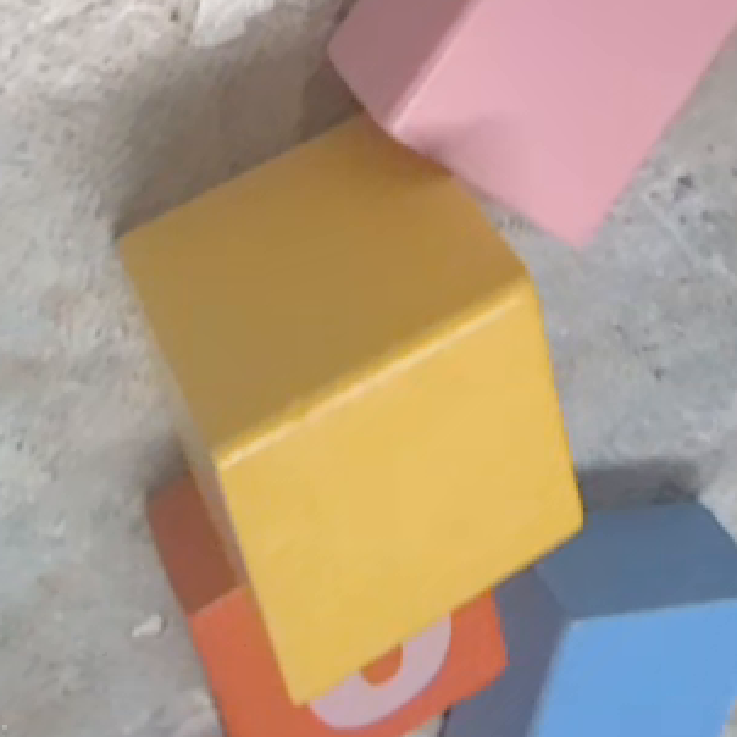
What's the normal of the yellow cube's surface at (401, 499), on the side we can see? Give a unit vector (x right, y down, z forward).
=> [0.37, 0.57, -0.73]
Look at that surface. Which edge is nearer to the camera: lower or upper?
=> Upper
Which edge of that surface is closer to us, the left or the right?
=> Left
